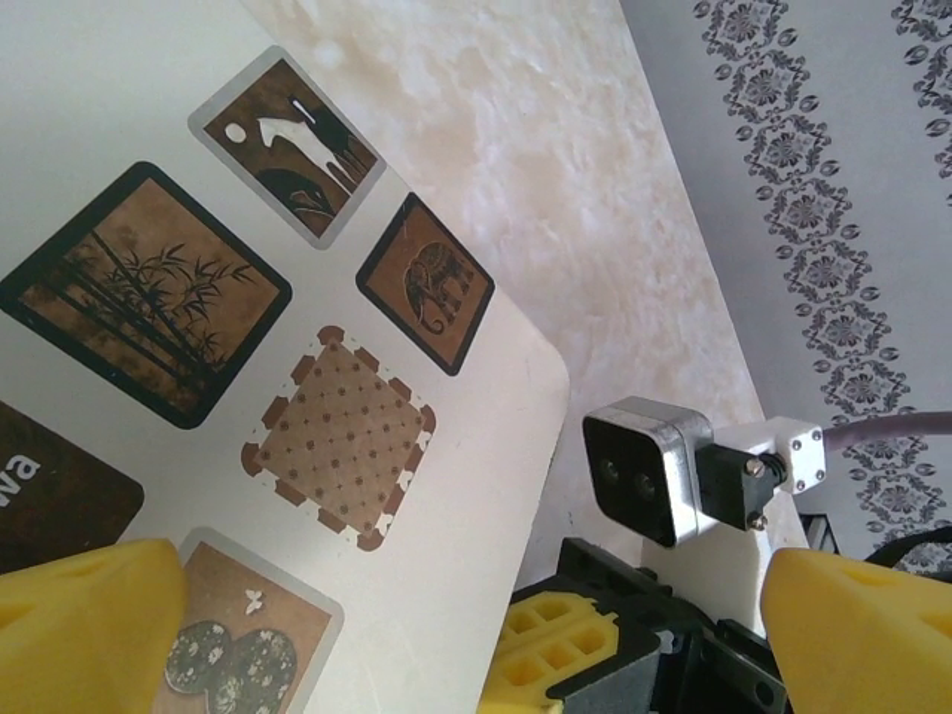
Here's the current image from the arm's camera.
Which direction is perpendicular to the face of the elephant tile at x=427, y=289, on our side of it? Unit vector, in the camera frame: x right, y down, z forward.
x=0.71, y=-0.19, z=-0.68
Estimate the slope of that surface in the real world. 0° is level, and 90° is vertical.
1 degree.
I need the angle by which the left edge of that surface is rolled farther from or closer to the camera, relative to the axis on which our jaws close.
44 degrees closer to the camera.
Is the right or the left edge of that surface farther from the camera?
The right edge.
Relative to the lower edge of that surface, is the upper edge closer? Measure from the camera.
Nope.
